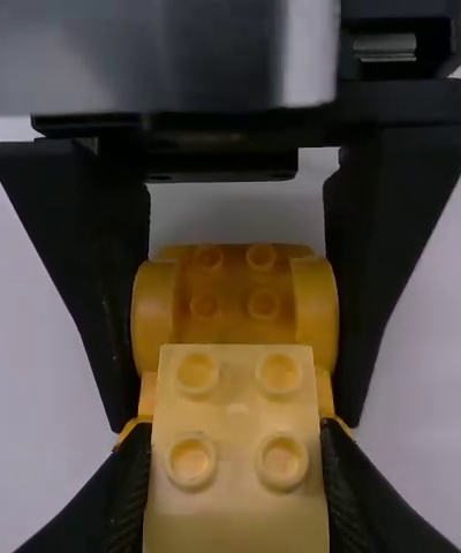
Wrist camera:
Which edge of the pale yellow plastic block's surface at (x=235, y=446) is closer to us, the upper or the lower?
The lower edge.
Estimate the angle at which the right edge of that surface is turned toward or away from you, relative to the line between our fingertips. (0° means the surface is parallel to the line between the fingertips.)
1 deg away from me.
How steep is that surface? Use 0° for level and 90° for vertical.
2 deg.
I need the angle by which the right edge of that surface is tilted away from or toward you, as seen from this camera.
0 deg.
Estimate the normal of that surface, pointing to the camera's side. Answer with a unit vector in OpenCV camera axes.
(0.00, -0.55, -0.83)
